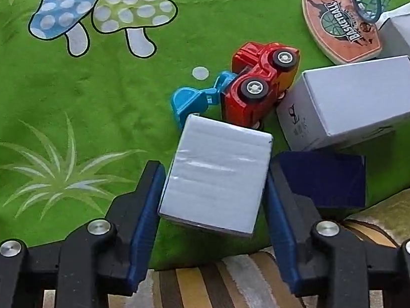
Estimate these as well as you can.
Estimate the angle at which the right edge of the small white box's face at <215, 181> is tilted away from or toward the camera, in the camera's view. Away by 5 degrees.
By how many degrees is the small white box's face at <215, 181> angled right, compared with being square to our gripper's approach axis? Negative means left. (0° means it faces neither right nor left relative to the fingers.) 5
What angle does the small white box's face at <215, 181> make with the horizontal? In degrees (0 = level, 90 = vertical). 2 degrees.
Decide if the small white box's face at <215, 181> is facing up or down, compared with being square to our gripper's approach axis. Up.
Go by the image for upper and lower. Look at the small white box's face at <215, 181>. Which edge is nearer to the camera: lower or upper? Lower.
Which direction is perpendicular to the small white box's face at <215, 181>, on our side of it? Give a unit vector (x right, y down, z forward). [0.06, -0.28, -0.96]
